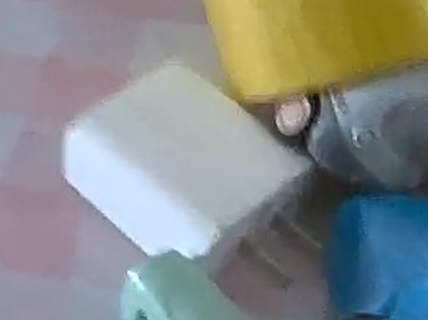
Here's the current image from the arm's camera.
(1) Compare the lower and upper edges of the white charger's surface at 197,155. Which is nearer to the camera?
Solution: lower
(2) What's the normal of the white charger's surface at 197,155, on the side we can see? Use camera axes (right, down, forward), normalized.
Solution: [0.07, -0.62, -0.78]
